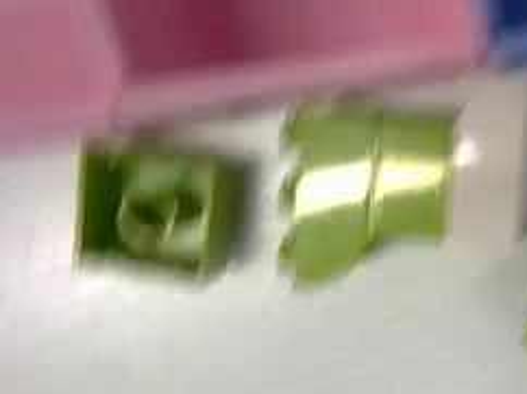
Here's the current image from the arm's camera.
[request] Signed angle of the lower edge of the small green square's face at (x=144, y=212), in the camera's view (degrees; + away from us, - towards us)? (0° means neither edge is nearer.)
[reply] 8
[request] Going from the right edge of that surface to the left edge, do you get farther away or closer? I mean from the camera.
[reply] Farther away.
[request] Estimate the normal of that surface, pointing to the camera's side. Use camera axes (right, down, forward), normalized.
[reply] x=-0.19, y=0.11, z=-0.98
